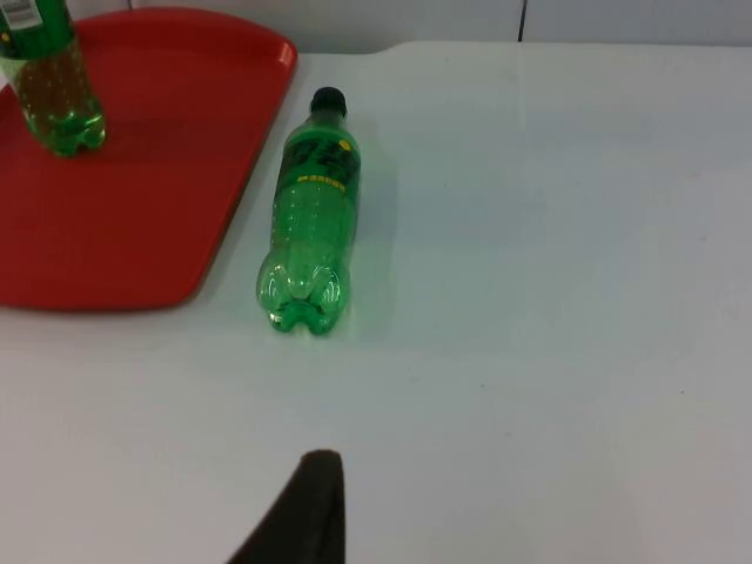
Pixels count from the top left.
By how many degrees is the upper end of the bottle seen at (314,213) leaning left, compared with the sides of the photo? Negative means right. -7
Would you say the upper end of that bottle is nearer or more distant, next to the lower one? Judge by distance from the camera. more distant
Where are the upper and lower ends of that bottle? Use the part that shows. (328,87) and (300,333)
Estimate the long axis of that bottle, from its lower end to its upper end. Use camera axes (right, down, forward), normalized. x=0.04, y=-0.82, z=0.57
